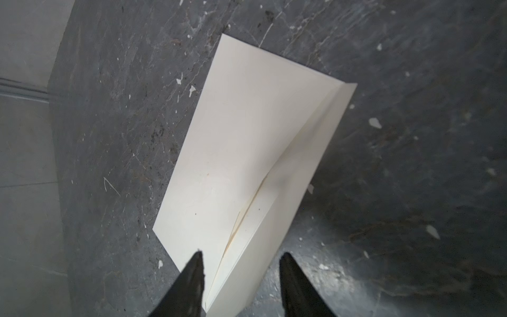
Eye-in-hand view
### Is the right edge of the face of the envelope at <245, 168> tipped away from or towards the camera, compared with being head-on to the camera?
Towards.

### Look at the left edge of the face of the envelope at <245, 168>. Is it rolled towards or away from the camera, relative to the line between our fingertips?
Away.

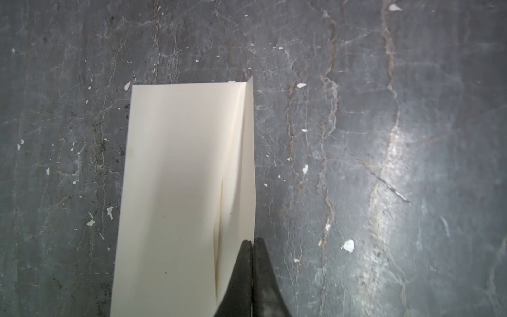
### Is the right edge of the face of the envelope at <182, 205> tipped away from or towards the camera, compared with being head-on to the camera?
Towards.

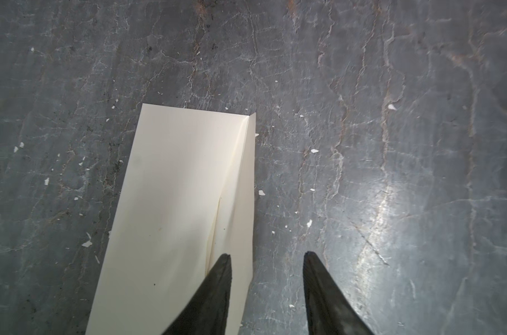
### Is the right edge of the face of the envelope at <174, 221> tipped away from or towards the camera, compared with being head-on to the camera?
Towards.

